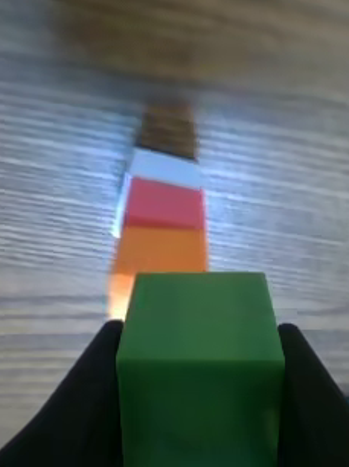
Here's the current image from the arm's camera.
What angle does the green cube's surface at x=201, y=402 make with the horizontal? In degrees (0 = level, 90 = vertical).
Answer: 14°.
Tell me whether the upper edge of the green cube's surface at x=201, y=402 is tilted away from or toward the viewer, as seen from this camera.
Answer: Toward.
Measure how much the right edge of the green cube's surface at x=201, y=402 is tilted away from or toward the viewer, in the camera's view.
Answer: 1° toward.
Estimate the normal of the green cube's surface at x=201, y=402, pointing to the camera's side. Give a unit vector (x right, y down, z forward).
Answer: x=-0.06, y=0.26, z=-0.96
